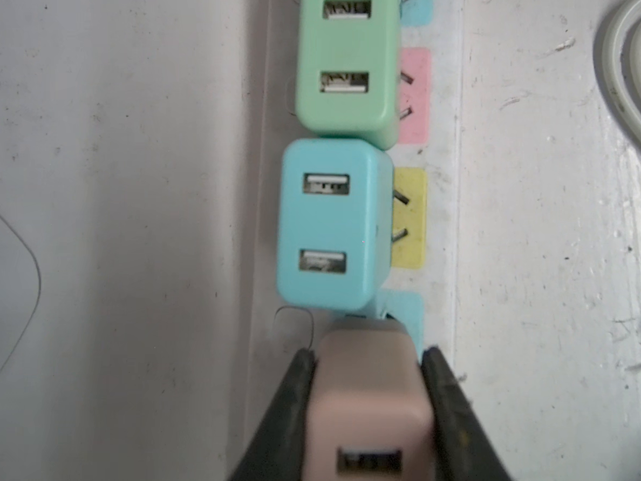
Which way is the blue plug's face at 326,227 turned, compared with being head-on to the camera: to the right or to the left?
left
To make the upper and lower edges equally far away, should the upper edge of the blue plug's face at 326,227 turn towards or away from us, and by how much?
turn it away from us by 5°
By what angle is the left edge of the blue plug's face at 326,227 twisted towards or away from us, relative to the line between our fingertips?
away by 10°
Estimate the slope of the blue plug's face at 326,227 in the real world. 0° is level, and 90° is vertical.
2°
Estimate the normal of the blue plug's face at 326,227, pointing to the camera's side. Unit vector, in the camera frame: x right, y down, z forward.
x=-0.28, y=0.11, z=-0.95
